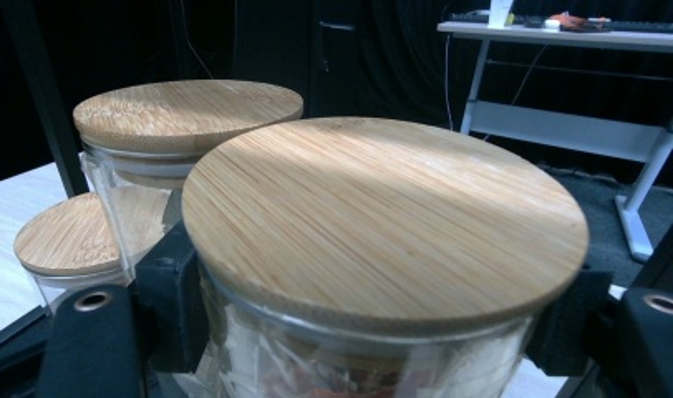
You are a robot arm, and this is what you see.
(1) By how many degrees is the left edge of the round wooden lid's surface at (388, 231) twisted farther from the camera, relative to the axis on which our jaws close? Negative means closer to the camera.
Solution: -2
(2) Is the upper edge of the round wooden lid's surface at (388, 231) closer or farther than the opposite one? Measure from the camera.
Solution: Farther
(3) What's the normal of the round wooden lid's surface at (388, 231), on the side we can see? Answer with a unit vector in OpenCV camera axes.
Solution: [0.06, -0.83, -0.55]
